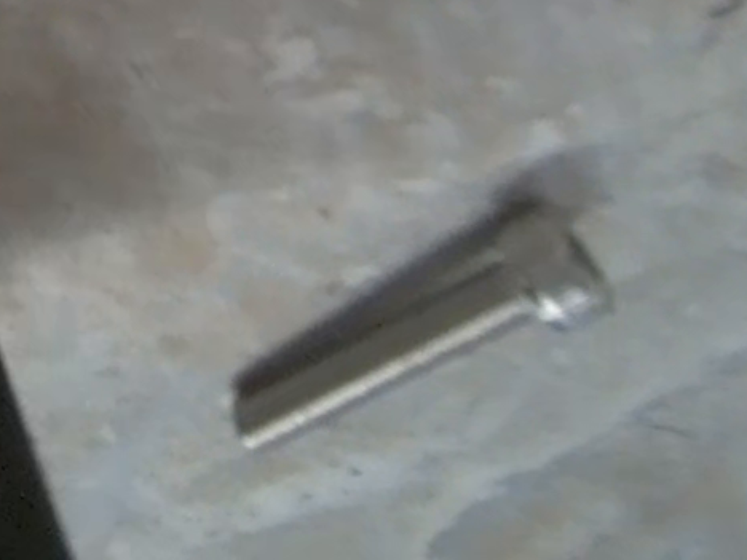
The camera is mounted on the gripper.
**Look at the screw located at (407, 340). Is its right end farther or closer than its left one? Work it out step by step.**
Ends: right (585, 248); left (236, 428)
Axis, left to right (right, down, forward): [0.78, -0.45, -0.43]
Result: Closer.

